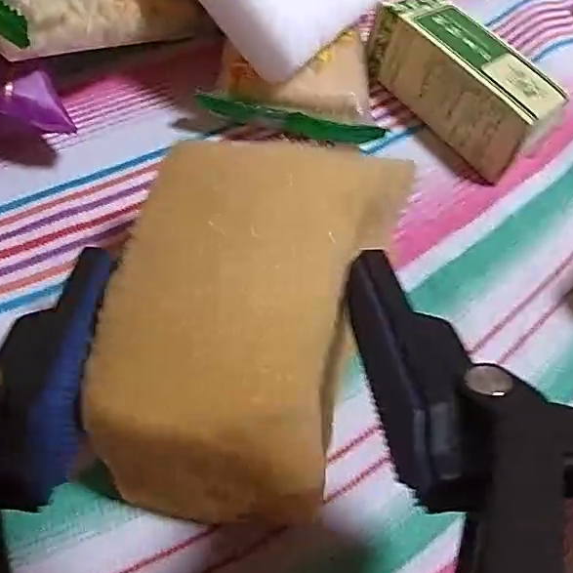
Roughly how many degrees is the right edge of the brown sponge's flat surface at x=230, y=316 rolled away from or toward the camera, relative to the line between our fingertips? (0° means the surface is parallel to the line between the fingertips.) 2 degrees toward
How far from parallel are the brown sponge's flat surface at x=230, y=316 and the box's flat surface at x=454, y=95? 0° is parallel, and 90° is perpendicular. 73 degrees
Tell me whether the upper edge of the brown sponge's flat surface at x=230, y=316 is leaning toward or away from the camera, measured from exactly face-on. away
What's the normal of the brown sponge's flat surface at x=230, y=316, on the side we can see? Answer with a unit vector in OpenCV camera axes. [0.06, -0.41, -0.91]
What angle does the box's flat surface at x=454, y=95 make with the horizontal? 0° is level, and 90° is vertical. 81 degrees
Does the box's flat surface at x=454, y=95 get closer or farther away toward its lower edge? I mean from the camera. farther away
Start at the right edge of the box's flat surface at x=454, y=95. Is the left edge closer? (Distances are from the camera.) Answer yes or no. no
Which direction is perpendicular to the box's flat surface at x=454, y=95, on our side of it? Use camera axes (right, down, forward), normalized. [-0.72, 0.42, -0.56]
